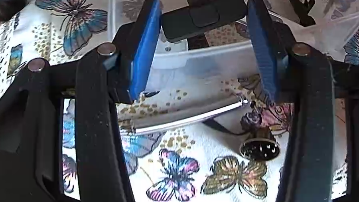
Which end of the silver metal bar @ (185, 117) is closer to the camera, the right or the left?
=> the left end
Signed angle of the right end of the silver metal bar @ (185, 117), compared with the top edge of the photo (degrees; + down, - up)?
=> -13
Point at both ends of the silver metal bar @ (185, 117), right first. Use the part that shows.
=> (247, 99) and (121, 129)
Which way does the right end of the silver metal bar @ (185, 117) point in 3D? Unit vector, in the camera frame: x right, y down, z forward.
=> x=0.96, y=-0.25, z=0.13
